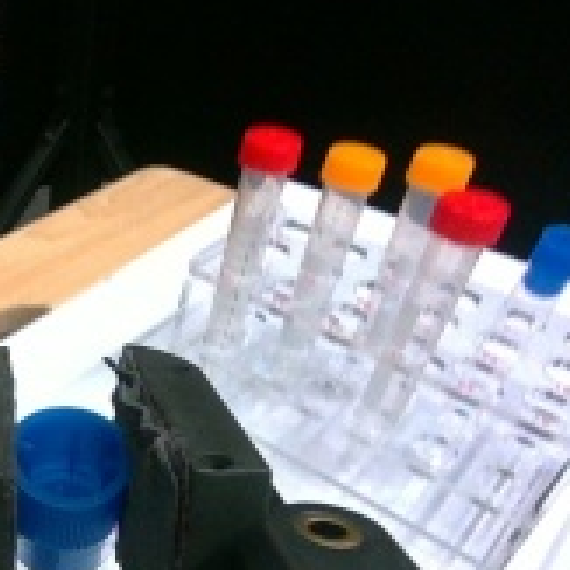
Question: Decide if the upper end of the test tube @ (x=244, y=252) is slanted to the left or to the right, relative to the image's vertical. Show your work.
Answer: Ends: upper (x=275, y=126); lower (x=214, y=370)
Result: Right.

